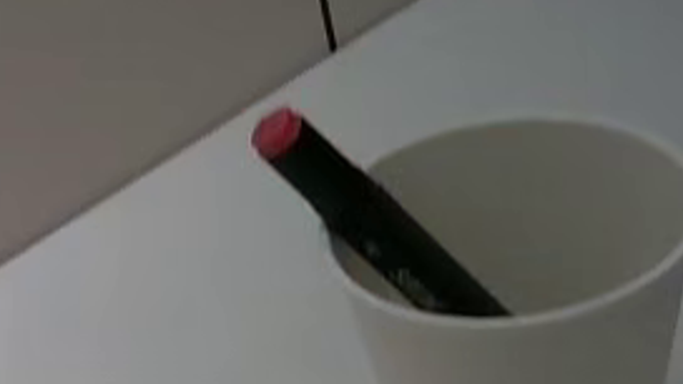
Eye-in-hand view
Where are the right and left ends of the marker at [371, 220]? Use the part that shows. [485, 331] and [264, 117]
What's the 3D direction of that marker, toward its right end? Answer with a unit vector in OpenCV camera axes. [0.59, 0.62, 0.52]
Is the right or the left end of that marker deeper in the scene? right
